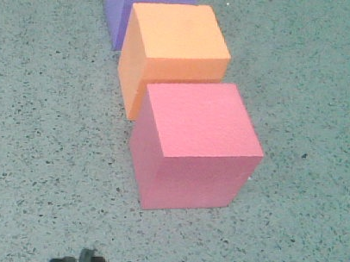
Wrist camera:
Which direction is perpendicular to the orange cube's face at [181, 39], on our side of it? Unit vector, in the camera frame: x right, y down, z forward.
[0.26, -0.64, -0.72]
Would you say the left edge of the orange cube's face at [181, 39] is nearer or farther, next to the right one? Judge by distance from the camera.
Nearer
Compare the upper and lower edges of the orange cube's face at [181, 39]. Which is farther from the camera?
Upper
